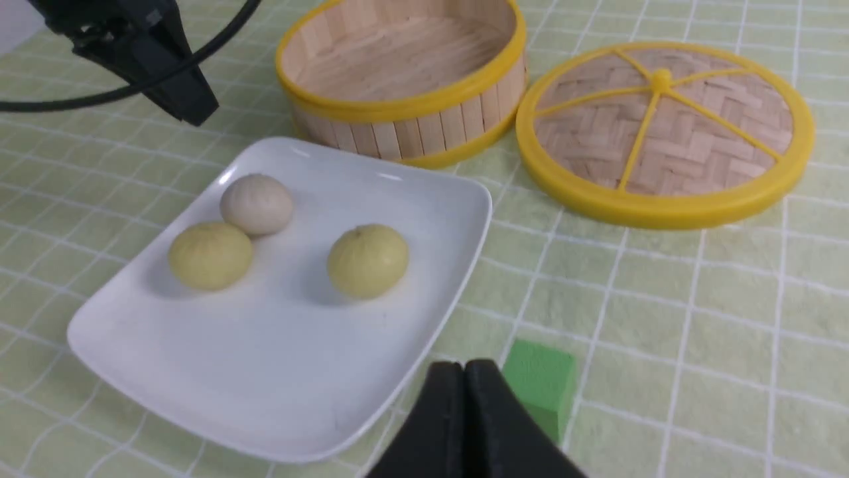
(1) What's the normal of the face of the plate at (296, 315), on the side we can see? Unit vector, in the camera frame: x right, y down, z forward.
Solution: x=-0.13, y=-0.69, z=-0.71
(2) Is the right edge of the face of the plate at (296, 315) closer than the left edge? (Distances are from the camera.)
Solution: Yes
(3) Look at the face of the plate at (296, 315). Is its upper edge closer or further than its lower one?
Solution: Further
